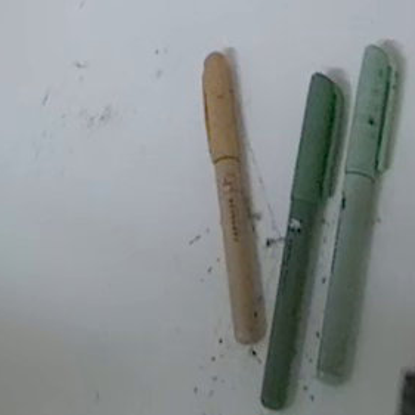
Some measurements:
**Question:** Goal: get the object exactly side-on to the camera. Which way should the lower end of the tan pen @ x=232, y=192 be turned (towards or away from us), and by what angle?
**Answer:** Turn it away from us by 27°

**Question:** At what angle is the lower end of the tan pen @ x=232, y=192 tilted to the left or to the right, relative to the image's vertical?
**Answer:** To the right by 8°

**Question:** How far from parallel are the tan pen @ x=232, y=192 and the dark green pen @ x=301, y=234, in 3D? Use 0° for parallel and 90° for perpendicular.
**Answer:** 25°

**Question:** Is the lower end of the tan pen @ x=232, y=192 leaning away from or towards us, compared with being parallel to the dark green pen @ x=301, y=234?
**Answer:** Towards us

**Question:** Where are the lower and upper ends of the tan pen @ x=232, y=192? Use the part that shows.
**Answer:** x=253, y=343 and x=213, y=52

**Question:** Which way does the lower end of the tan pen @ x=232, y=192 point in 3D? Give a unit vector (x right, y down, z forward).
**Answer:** (0.11, 0.90, -0.43)

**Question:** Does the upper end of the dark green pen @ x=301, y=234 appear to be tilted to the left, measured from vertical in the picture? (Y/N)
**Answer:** N

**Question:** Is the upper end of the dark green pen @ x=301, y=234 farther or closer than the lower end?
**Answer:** Farther

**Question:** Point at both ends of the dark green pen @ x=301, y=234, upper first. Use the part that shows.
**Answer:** x=328, y=74 and x=272, y=409

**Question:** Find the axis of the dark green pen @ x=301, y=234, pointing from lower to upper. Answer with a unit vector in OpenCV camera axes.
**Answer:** (0.24, -0.95, 0.19)

